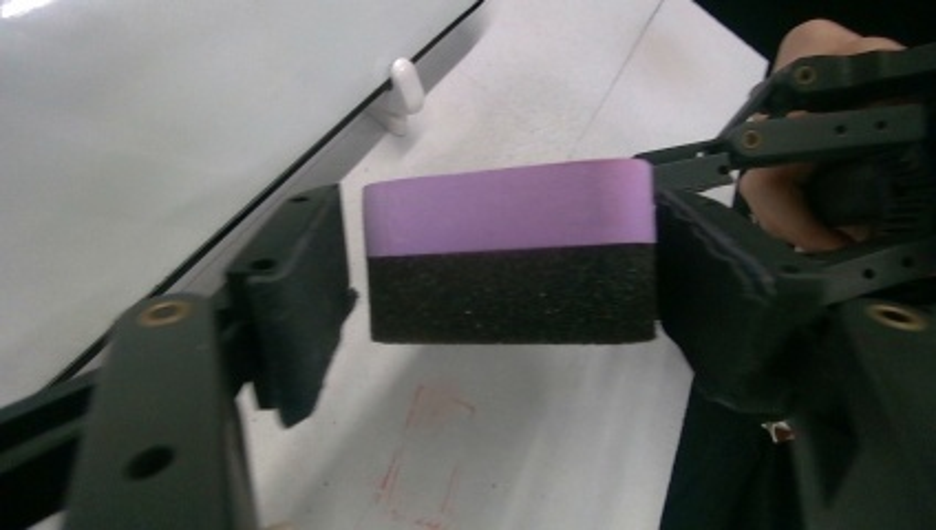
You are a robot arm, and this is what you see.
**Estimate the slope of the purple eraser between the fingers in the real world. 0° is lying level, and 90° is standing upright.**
32°

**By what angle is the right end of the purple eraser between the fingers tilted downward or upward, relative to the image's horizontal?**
4° up

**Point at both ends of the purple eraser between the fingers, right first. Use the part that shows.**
(652, 200) and (364, 222)

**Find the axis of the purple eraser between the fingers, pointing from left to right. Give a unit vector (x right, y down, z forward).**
(0.99, -0.06, -0.16)

